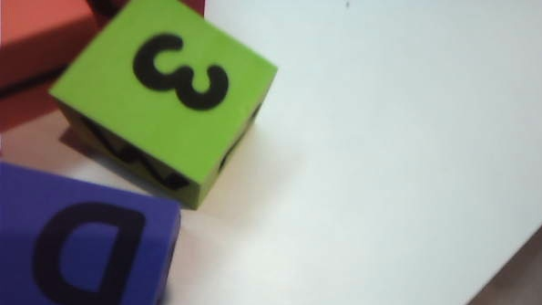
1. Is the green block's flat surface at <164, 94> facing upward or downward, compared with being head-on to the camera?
up
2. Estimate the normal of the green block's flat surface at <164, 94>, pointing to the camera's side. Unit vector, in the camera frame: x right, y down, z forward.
[0.21, -0.32, -0.93]
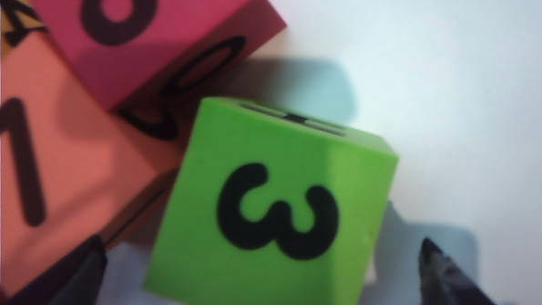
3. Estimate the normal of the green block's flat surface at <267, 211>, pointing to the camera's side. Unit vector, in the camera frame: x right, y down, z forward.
[-0.17, 0.11, -0.98]
